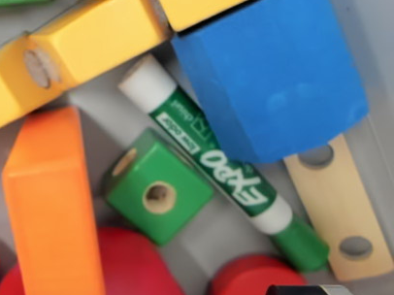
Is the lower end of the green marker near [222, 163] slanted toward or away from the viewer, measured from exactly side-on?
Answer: away
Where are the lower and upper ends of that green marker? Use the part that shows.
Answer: [321, 268] and [132, 67]
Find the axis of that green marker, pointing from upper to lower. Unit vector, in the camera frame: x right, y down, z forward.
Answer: x=0.64, y=0.70, z=0.32
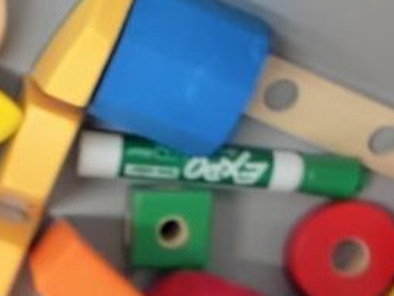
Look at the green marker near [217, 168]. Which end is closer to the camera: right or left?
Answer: left
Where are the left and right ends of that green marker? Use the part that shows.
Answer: [79, 156] and [366, 180]
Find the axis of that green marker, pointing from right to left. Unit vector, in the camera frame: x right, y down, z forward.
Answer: x=-0.97, y=-0.11, z=-0.22
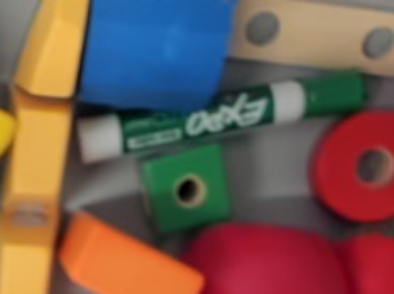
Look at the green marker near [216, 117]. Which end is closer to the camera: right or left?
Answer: left
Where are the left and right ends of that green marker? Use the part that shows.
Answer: [80, 145] and [365, 86]
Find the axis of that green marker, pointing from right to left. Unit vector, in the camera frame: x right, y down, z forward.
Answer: x=-0.97, y=0.16, z=-0.20
